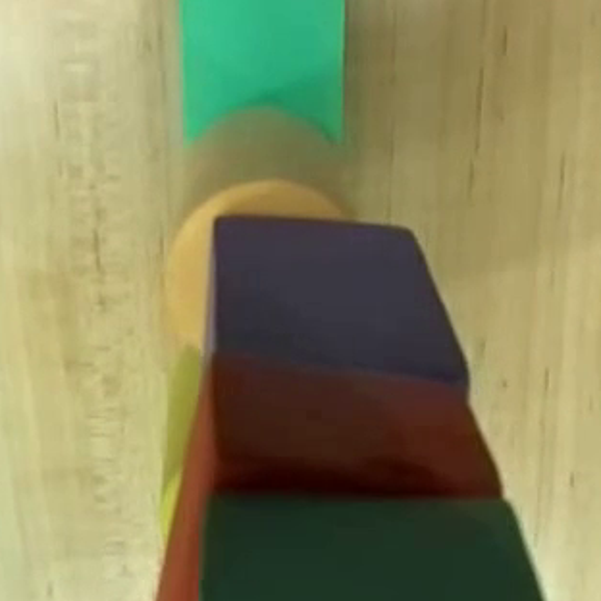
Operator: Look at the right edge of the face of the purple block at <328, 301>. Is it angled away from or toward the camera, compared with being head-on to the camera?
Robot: away
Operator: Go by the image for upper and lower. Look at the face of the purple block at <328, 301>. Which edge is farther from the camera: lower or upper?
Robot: upper
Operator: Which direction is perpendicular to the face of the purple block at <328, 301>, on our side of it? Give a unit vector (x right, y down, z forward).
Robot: [0.11, -0.94, -0.32]
